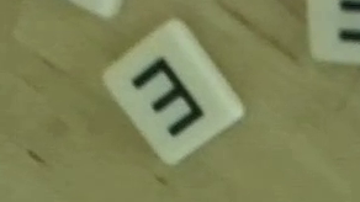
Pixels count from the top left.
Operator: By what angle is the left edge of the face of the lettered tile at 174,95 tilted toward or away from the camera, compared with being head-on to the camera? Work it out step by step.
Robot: Normal (right, down, forward): x=-0.45, y=0.23, z=-0.86
Result: 28 degrees away from the camera.
